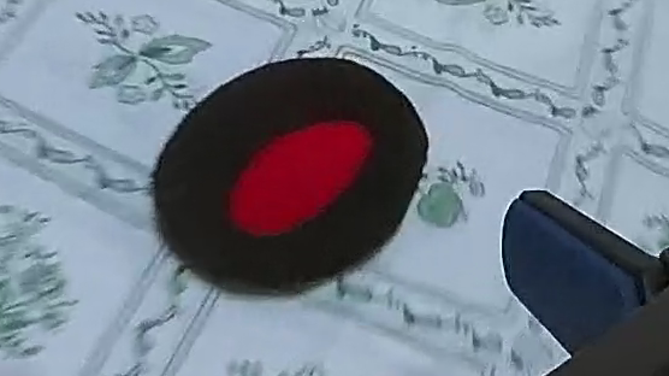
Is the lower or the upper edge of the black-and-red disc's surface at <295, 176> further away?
Upper

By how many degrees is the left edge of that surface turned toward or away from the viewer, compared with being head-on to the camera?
6 degrees toward

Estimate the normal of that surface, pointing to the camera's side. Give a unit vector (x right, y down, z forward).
(0.13, -0.39, -0.91)

